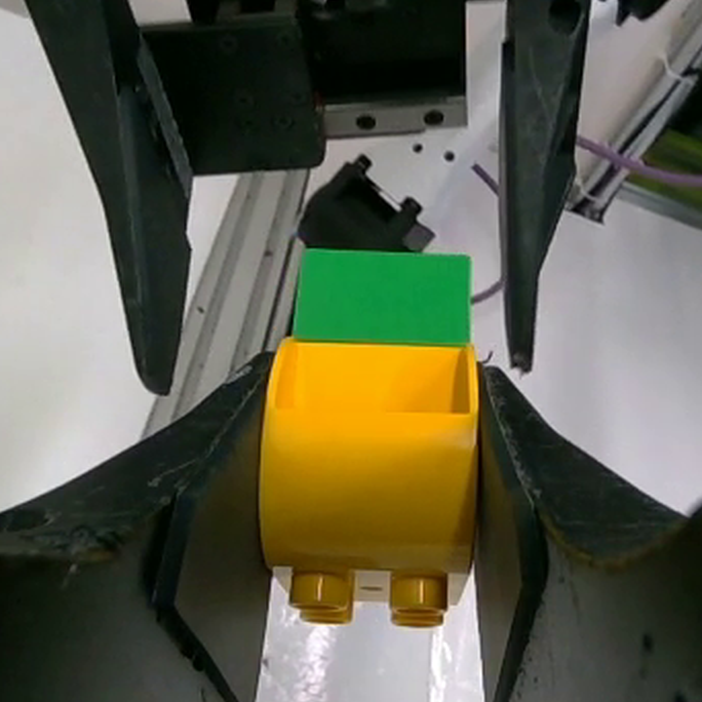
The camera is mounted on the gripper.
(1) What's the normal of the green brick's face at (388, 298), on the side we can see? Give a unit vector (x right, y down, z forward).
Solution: [-0.04, -0.46, -0.88]
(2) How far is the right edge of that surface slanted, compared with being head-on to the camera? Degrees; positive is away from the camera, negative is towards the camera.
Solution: 0
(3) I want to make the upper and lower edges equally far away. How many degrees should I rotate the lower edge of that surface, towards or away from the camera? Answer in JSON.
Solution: {"turn": "away", "degrees": 31}
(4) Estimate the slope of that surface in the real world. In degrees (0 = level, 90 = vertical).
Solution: 22 degrees
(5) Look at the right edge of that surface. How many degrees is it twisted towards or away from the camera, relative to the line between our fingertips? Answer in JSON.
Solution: {"direction": "away", "degrees": 1}
